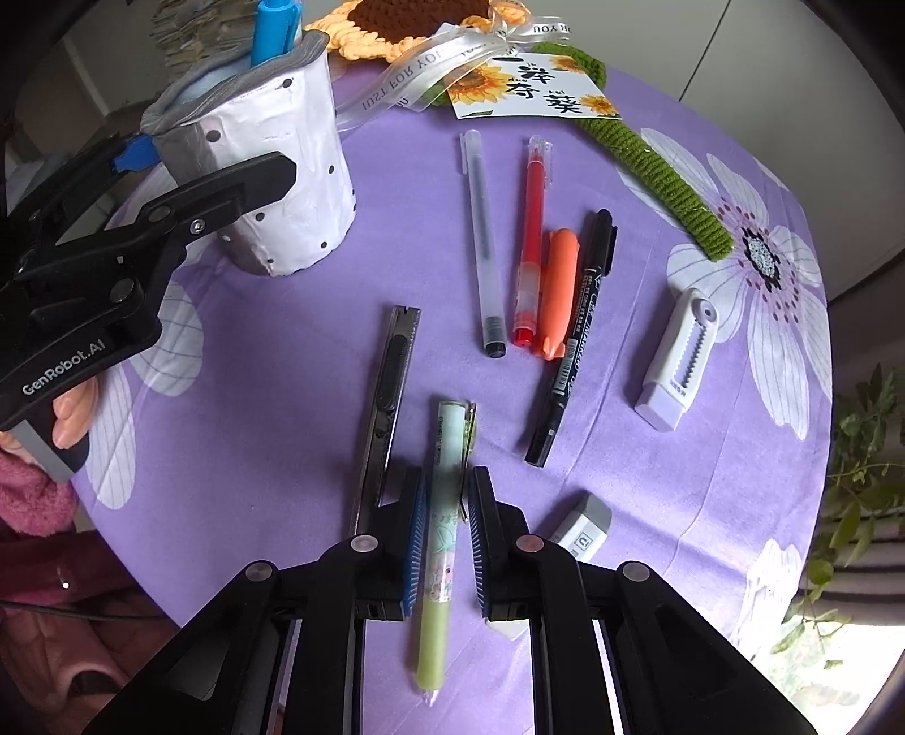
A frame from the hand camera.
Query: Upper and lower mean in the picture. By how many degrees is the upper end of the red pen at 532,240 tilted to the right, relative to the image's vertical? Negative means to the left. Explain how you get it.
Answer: Ends: upper 538,136; lower 521,346
Result: 5
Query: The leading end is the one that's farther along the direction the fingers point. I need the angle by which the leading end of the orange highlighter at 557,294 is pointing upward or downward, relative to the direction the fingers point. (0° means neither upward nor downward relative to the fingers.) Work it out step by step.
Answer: Ends: upper 565,229; lower 546,360
Axis, lower to upper (right, down, forward): (0.25, -0.93, 0.27)
Fingers: (-0.01, -0.20, 0.98)
Result: 62 degrees up
